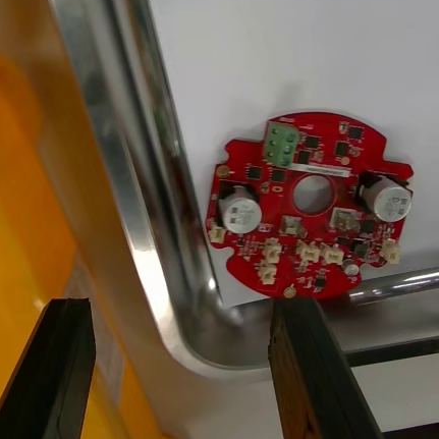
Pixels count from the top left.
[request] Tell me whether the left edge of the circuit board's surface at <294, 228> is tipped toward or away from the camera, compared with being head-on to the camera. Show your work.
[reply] Normal (right, down, forward): [0.12, 0.42, -0.90]
Result: toward
